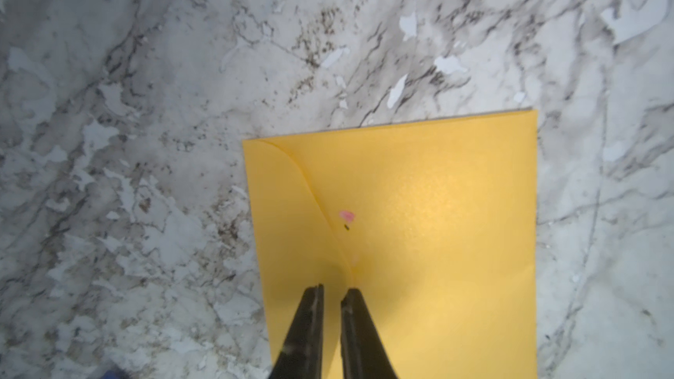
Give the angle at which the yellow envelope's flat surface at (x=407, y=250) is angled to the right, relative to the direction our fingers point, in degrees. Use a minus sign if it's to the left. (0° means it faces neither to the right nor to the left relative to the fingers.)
0

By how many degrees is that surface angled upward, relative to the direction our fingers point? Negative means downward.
19

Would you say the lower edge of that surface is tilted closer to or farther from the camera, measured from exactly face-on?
Farther

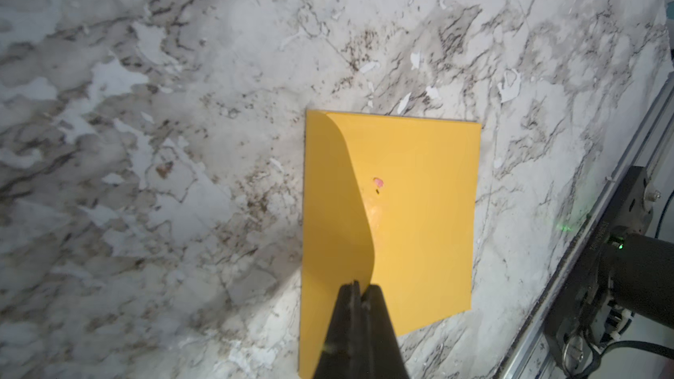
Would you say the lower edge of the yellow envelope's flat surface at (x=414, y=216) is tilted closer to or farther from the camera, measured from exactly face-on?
Farther

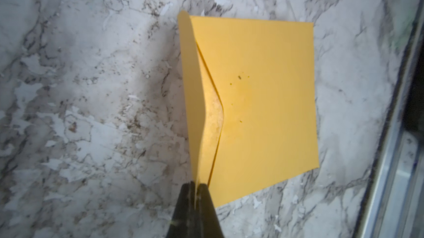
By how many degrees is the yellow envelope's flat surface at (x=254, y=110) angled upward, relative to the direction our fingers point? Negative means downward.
26

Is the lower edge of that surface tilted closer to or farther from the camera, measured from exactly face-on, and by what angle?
Farther by 6°

